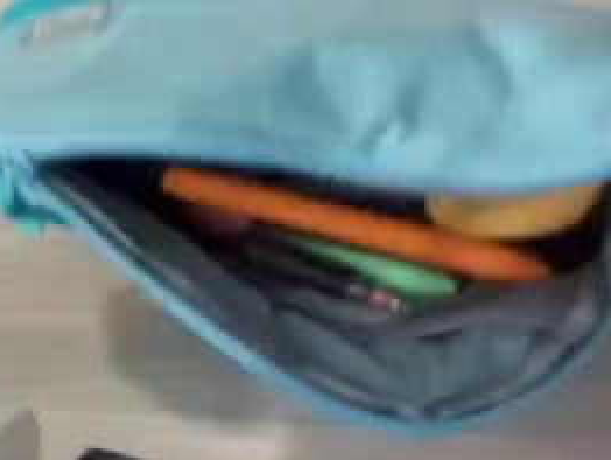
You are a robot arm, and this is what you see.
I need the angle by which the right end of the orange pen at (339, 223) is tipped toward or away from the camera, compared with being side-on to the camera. 1° toward
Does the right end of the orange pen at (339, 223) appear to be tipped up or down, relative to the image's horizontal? down
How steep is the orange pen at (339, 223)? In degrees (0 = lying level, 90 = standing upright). 10°
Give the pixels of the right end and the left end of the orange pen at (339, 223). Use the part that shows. (548, 277) and (162, 177)
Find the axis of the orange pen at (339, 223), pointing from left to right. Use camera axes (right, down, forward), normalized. x=0.95, y=0.32, z=-0.05
